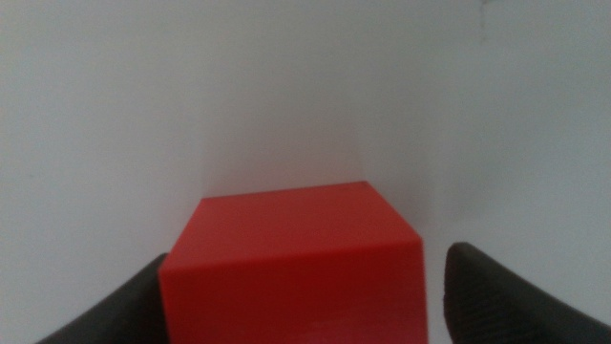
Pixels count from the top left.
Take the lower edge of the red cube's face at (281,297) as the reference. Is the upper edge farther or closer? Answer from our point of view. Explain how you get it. Normal (right, down, forward): (0.07, 0.12, -0.99)
Result: Closer.
